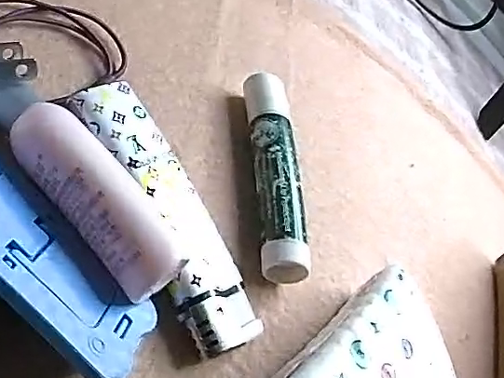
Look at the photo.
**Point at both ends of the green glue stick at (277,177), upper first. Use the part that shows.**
(258,72) and (287,283)

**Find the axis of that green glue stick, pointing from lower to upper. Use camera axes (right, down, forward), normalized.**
(-0.06, -0.84, 0.54)

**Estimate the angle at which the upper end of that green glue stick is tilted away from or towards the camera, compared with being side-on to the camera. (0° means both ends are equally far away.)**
Away by 35 deg.

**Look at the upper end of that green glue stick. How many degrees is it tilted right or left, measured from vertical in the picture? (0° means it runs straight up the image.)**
Left by 8 deg.

